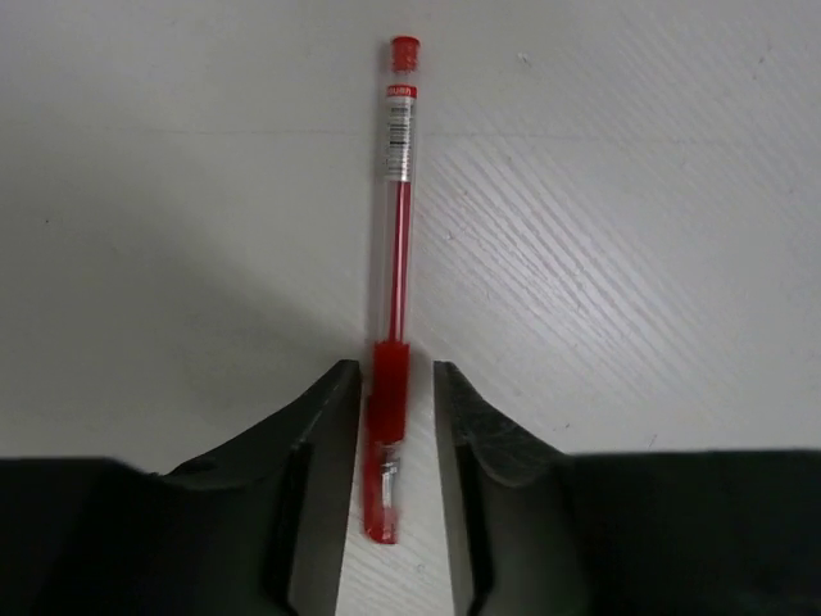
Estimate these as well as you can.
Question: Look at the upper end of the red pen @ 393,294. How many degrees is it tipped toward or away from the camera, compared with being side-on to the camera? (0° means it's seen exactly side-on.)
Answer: 5° toward the camera.

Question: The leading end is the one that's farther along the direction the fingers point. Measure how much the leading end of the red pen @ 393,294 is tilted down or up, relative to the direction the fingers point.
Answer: 46° up.

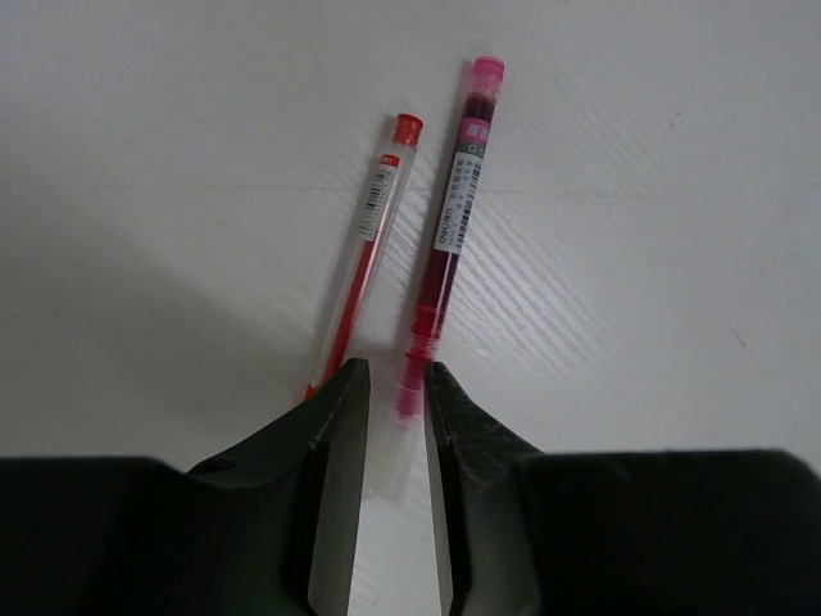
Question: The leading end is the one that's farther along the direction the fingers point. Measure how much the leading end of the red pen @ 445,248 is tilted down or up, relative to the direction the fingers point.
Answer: 45° up.

